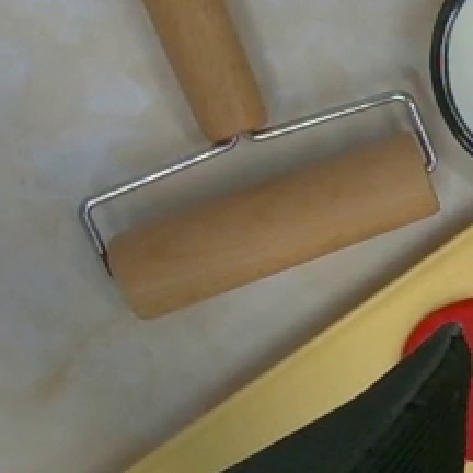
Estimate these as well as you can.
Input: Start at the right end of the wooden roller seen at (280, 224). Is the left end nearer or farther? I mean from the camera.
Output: Farther
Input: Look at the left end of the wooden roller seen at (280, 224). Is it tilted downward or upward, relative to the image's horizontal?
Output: Down
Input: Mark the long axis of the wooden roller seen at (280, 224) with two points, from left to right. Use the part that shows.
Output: (118, 286) and (427, 168)
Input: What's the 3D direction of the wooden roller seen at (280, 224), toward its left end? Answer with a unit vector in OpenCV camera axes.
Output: [-0.90, 0.37, 0.23]
